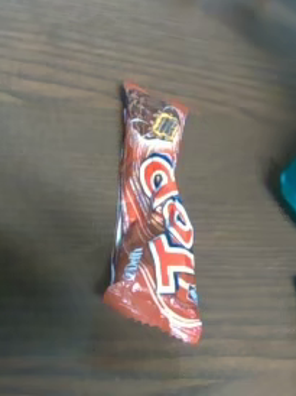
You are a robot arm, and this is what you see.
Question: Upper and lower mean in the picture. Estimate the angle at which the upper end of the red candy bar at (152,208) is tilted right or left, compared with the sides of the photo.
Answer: 0 degrees

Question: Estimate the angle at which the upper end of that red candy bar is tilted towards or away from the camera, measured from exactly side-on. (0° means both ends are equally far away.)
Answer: away by 39 degrees

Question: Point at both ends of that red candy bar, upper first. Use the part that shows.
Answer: (152,82) and (152,345)

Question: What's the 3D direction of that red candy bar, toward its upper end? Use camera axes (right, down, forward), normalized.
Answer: [0.01, -0.79, 0.61]

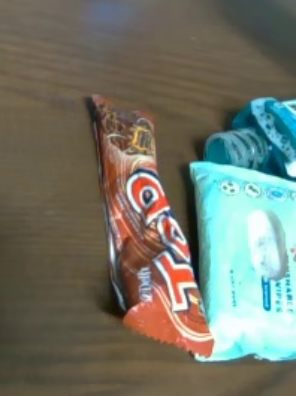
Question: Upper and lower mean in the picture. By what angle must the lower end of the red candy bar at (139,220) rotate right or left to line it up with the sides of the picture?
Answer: turn it left by 14 degrees

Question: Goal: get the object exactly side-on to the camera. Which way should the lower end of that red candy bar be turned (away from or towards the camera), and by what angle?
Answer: turn it away from the camera by 31 degrees

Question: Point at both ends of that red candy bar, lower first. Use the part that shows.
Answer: (174,364) and (108,92)

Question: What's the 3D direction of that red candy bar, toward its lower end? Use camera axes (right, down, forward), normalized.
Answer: [0.21, 0.83, -0.52]

